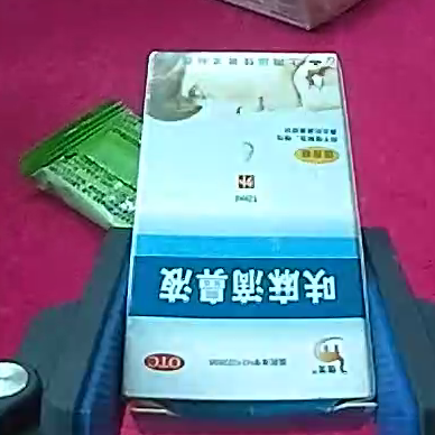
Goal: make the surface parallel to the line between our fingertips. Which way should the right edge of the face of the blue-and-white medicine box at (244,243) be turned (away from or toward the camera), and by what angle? turn it 1 degree toward the camera
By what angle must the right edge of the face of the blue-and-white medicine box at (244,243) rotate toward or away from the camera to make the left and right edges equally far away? turn it 2 degrees toward the camera
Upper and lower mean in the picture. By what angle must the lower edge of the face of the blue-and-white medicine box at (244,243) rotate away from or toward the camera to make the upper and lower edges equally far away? turn it 26 degrees away from the camera
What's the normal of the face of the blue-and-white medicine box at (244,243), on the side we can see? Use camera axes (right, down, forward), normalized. [-0.01, -0.47, -0.88]
